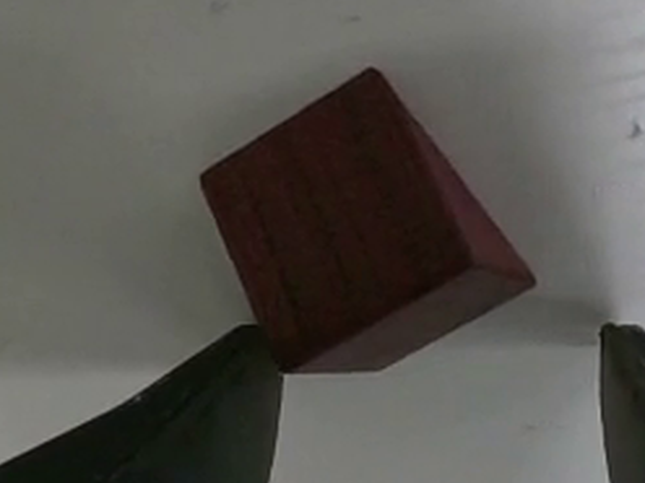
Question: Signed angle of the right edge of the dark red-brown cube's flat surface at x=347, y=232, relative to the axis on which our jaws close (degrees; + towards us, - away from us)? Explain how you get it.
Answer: Normal (right, down, forward): [-0.43, 0.04, -0.90]
Line between the fingertips: [0.99, -0.01, -0.15]
Result: 17

